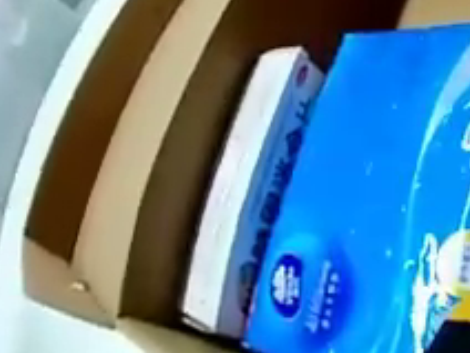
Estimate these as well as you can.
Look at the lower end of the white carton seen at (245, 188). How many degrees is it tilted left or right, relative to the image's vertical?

17 degrees left

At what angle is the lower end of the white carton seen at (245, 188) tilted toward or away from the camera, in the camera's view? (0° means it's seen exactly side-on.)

11 degrees toward

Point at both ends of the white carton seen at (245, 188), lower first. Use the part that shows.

(212, 333) and (298, 48)

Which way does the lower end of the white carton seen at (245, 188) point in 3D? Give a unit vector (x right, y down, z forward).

[-0.36, 0.91, -0.19]

